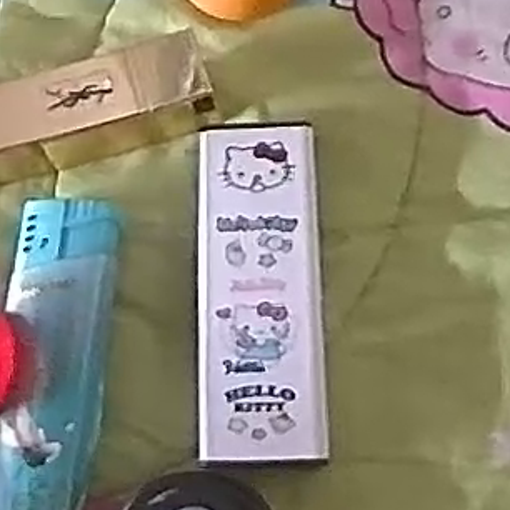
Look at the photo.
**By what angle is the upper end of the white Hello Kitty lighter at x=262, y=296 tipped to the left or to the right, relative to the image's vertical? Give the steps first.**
Ends: upper x=265, y=126; lower x=260, y=463
Result: To the right by 1 degree

